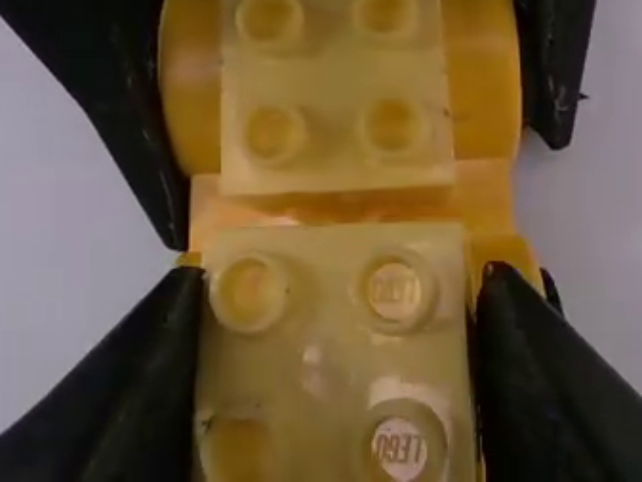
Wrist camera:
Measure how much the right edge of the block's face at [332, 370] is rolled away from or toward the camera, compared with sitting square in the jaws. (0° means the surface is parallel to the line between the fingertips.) Toward by 5 degrees.
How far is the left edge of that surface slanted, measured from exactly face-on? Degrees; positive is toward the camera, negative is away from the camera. -6
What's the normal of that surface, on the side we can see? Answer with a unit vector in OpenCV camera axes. (-0.12, -0.09, -0.99)
